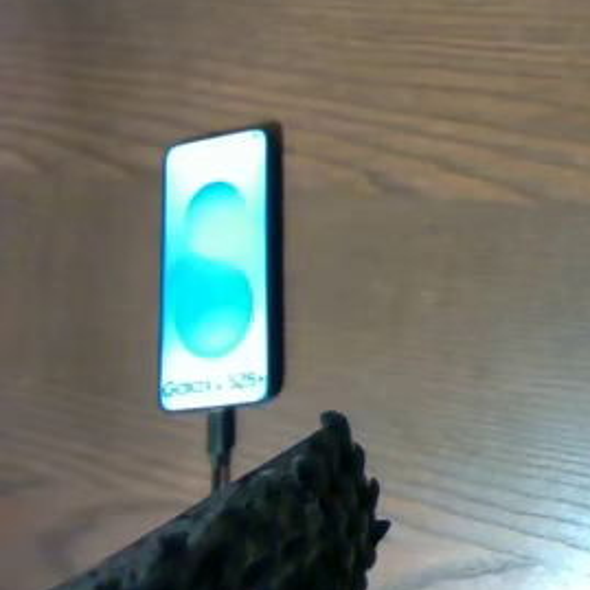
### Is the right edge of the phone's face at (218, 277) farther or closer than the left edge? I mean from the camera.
Closer.

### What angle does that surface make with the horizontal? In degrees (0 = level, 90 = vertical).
1 degree.

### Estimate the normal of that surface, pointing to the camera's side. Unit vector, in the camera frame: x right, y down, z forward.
x=-0.67, y=-0.05, z=-0.74

